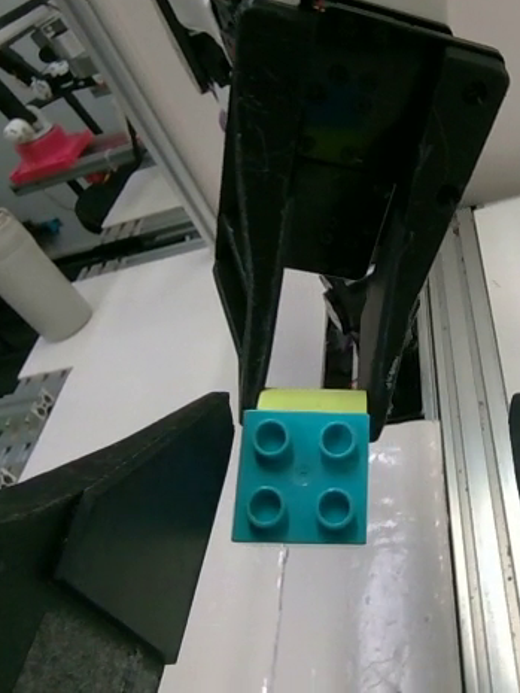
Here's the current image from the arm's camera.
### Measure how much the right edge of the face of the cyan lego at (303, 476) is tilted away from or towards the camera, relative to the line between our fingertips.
Away by 6 deg.

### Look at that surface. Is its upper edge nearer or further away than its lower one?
Further away.

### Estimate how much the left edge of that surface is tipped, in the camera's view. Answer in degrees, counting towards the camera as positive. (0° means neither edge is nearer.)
-2

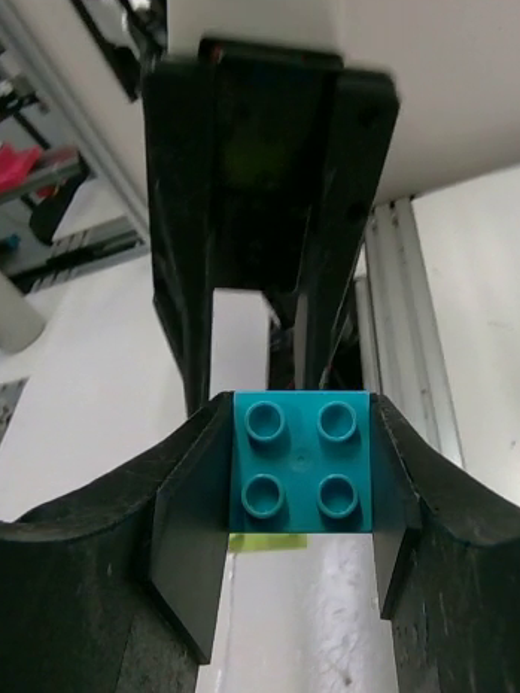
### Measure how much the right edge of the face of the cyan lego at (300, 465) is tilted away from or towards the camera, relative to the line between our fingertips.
Towards by 3 deg.

